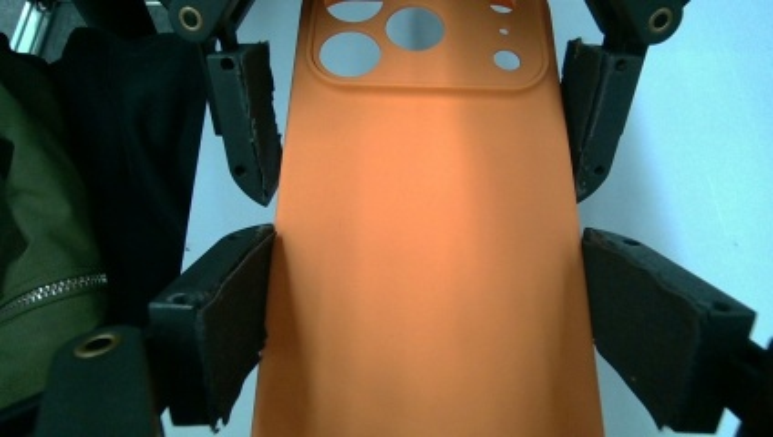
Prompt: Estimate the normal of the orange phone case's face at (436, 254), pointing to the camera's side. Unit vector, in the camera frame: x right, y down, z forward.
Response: (0.00, -0.27, -0.96)

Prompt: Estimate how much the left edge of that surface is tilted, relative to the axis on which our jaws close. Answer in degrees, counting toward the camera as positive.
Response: 0

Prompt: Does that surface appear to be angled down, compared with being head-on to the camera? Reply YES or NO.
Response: NO

